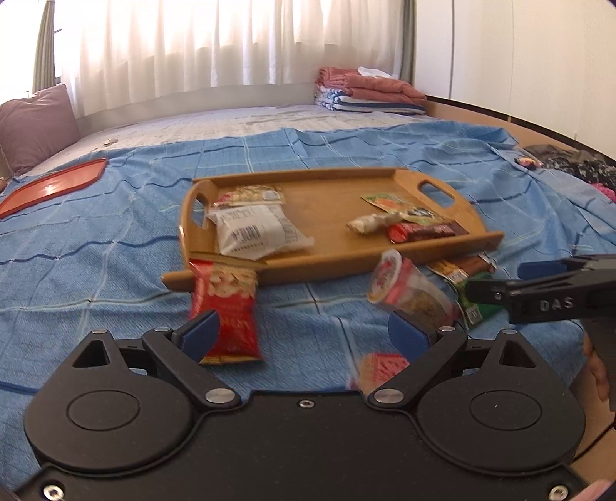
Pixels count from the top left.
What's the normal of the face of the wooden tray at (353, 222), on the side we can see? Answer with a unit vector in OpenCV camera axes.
(0.01, -0.87, -0.50)
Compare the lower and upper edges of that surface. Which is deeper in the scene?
the upper edge
